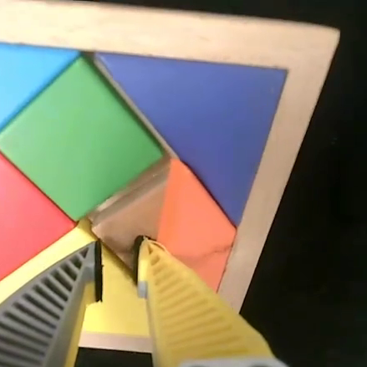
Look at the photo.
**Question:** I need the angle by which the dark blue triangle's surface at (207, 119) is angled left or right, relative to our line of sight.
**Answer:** Right by 9 degrees

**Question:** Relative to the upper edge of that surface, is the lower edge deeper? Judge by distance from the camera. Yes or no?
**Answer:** Yes

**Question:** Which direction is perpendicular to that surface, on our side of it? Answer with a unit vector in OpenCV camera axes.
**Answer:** [0.09, 0.44, -0.89]

